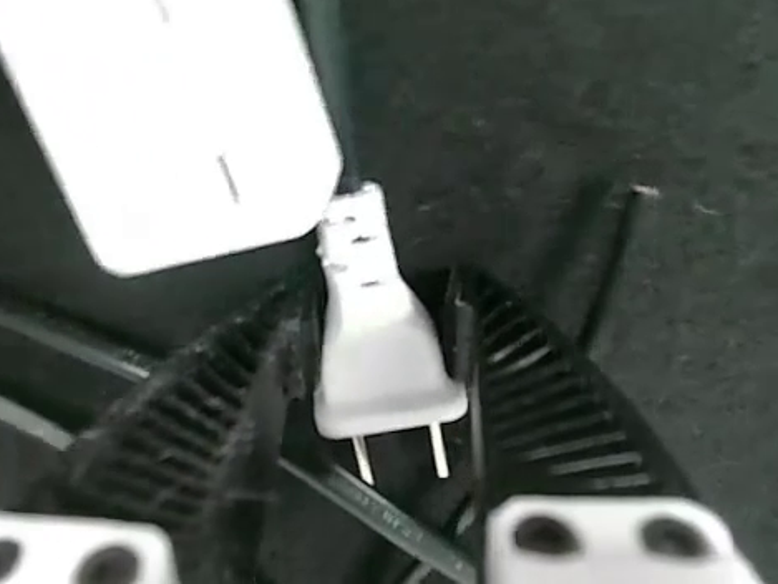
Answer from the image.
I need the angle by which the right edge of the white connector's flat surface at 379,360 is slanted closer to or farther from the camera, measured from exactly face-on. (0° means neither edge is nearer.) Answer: 2 deg closer
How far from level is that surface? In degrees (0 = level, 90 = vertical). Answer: 26 deg
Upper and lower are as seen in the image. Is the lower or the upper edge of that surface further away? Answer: lower
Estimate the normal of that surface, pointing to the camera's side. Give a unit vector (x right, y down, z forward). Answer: (-0.02, 0.18, -0.98)
